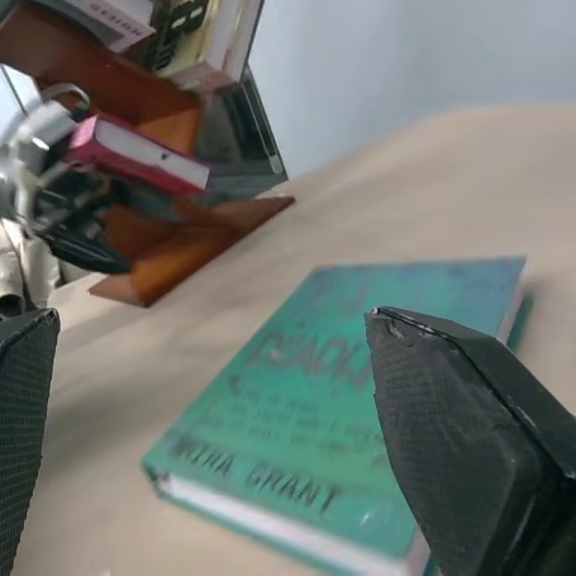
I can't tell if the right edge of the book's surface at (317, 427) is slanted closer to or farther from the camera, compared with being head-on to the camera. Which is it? closer
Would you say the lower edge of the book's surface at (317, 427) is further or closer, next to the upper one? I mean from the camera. closer
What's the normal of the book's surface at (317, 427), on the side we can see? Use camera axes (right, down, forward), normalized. [-0.35, -0.84, -0.42]
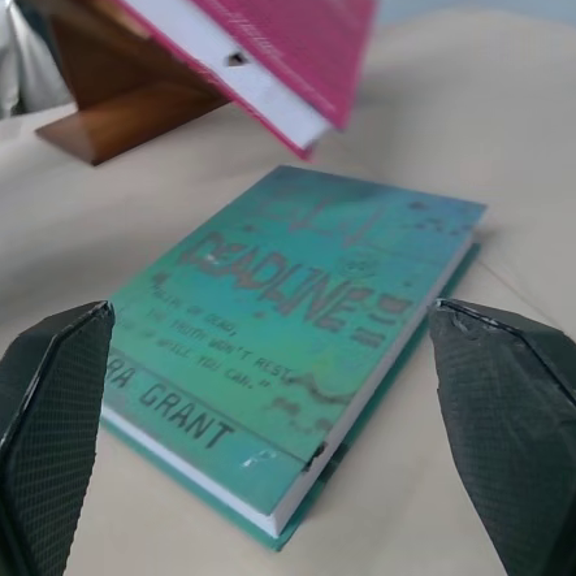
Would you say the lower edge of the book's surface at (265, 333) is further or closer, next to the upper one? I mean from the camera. closer
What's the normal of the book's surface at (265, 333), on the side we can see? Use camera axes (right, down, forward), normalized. [-0.13, -0.76, -0.64]
